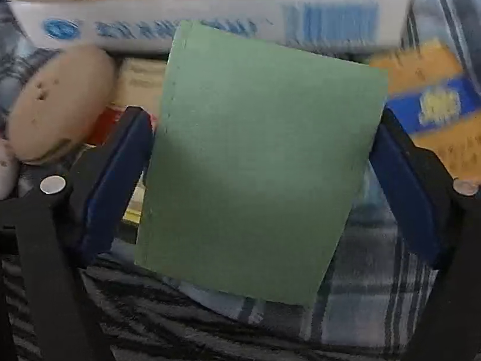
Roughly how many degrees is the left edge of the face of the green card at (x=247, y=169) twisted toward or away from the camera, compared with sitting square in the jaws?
6° away from the camera
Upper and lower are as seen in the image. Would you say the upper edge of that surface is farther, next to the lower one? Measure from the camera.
nope
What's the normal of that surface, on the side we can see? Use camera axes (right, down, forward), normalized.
x=-0.14, y=0.32, z=-0.94
